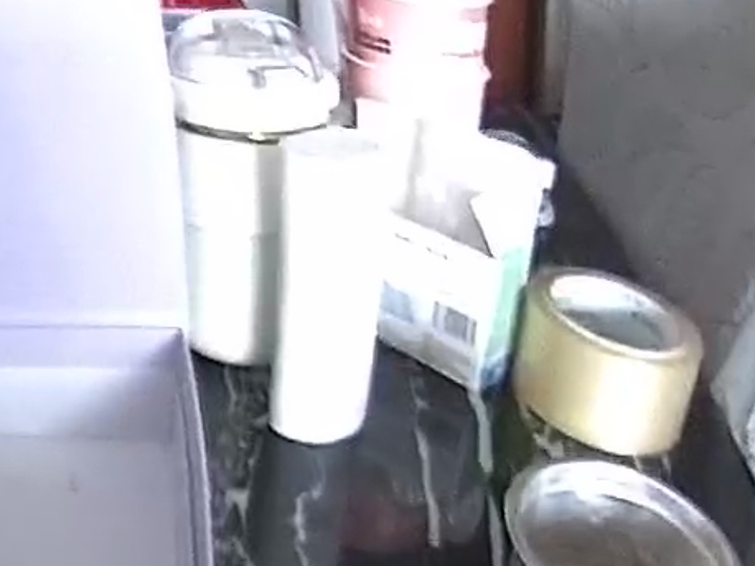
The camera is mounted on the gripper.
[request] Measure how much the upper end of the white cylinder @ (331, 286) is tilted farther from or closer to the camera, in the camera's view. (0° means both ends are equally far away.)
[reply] 24° closer
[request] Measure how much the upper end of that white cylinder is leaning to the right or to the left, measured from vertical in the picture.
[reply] 6° right
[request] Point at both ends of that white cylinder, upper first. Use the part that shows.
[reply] (342, 128) and (310, 444)
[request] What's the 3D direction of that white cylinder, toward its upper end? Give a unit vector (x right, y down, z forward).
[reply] (0.15, -0.91, -0.38)
